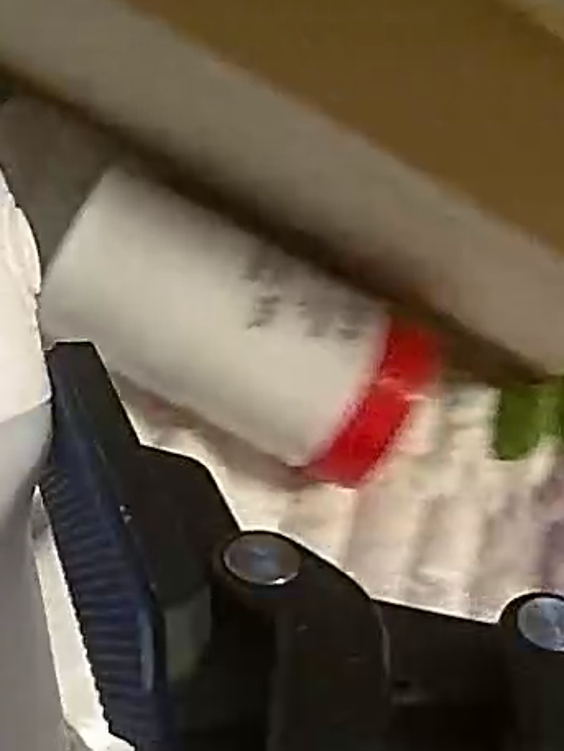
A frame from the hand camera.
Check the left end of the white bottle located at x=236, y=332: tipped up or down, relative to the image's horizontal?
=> Up.
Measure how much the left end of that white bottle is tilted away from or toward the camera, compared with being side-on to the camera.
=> 7 degrees toward.
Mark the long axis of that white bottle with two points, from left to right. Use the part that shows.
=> x=62, y=232 and x=409, y=430
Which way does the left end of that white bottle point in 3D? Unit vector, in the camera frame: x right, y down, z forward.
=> (-0.85, -0.49, -0.18)
